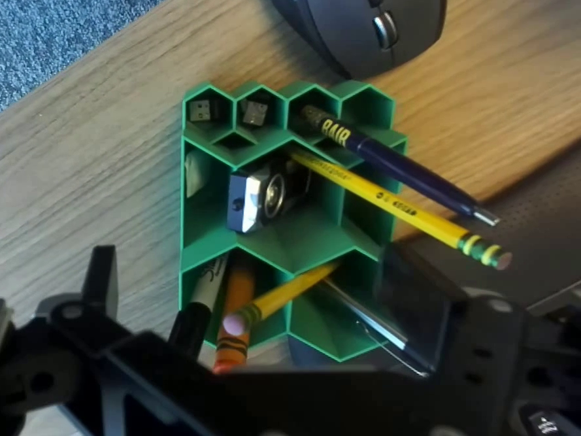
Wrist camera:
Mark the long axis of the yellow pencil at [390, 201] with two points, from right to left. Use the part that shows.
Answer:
[509, 264] and [290, 149]
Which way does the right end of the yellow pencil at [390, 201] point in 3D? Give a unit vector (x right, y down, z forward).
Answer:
(0.56, 0.42, -0.71)
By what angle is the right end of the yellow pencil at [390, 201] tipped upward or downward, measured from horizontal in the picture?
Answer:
downward by 28 degrees
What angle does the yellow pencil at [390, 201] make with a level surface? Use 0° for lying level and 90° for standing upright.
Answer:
63 degrees
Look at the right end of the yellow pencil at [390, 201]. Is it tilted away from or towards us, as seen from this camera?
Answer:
towards us
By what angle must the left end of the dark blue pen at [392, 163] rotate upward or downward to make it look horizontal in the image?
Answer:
turn it downward by 30 degrees
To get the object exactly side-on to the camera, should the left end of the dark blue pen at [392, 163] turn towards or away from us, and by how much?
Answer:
turn it towards us by 38 degrees
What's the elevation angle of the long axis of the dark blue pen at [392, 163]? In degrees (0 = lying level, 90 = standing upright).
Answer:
60 degrees
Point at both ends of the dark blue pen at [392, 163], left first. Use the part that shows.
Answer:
[302, 110] and [496, 224]
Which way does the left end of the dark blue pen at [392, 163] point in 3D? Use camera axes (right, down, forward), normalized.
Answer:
(-0.54, -0.52, 0.66)
